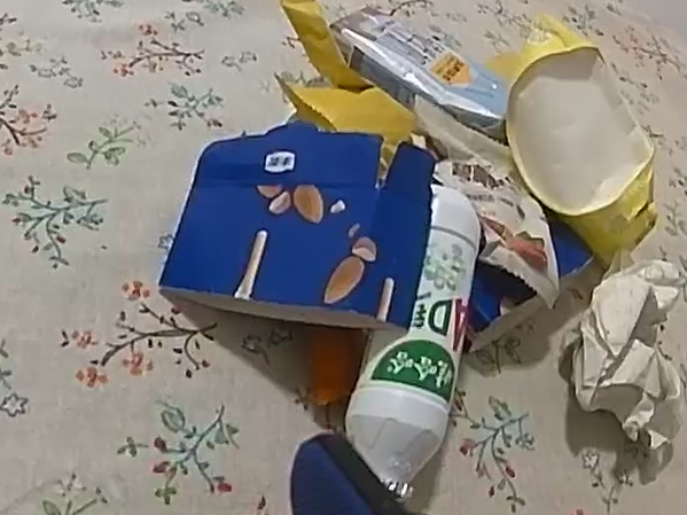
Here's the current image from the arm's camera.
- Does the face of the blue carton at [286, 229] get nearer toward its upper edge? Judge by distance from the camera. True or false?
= False
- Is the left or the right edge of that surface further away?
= Left
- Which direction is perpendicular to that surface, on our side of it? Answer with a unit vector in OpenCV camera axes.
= [-0.38, -0.40, -0.83]
